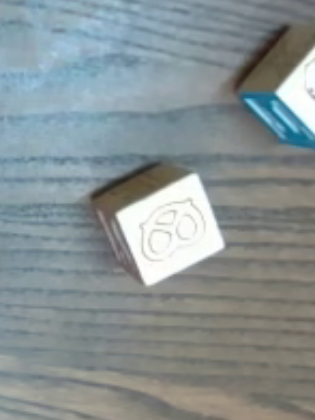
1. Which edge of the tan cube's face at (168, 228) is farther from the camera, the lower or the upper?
the lower edge
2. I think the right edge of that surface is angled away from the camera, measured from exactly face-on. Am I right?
yes
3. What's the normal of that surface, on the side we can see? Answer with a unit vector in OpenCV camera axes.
(0.36, 0.18, -0.92)
